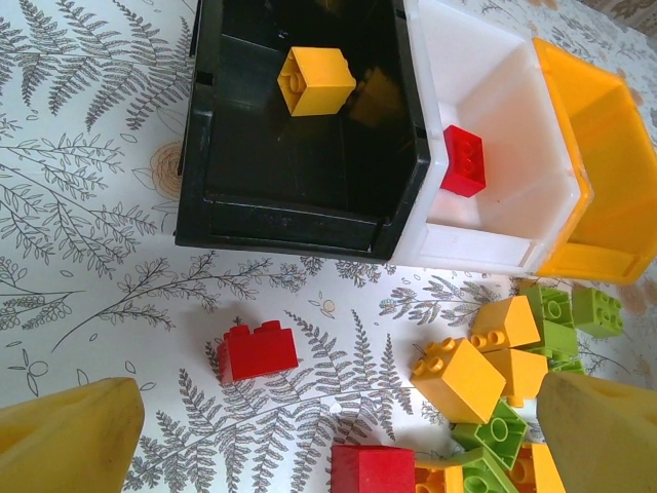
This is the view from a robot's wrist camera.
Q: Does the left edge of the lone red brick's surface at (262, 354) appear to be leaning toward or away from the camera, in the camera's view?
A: Toward
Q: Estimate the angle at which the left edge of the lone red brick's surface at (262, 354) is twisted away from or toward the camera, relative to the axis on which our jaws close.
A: 23 deg toward
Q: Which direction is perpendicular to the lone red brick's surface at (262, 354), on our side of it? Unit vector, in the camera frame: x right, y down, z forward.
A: [0.36, -0.36, -0.86]
